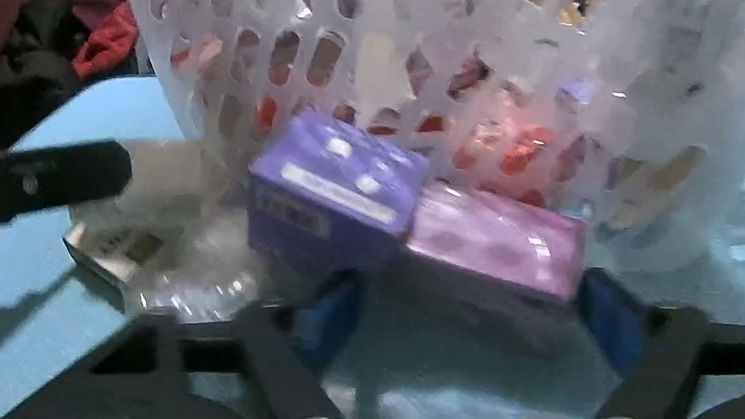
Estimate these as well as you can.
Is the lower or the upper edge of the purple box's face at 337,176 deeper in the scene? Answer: The upper edge.
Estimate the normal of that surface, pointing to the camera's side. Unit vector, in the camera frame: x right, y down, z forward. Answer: (0.12, -0.58, -0.80)
